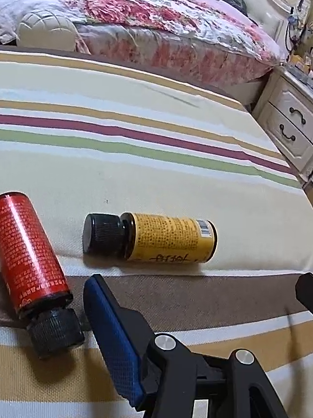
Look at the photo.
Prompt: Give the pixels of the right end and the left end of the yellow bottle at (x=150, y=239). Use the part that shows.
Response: (x=217, y=243) and (x=82, y=234)

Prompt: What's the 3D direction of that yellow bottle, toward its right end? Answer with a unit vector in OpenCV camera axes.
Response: (0.91, 0.08, 0.41)

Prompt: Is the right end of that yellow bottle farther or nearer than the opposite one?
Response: farther

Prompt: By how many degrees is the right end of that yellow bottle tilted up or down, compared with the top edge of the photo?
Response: 4° down

